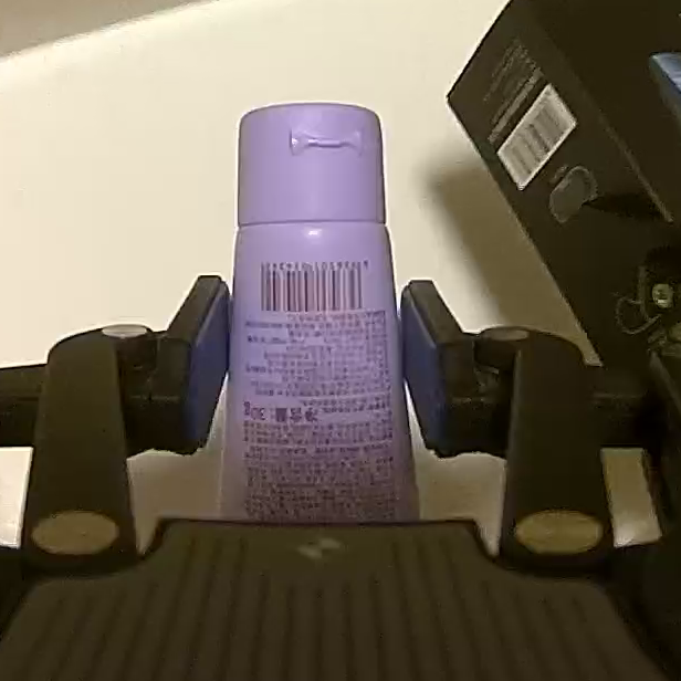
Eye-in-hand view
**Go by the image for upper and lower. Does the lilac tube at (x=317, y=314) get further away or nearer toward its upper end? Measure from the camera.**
Further away

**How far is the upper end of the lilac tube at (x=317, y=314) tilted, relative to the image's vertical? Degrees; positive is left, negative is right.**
2

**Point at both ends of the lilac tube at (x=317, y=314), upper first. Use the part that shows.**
(x=309, y=103) and (x=325, y=523)

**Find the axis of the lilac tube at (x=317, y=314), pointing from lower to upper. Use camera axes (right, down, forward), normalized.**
x=-0.05, y=-0.96, z=0.27

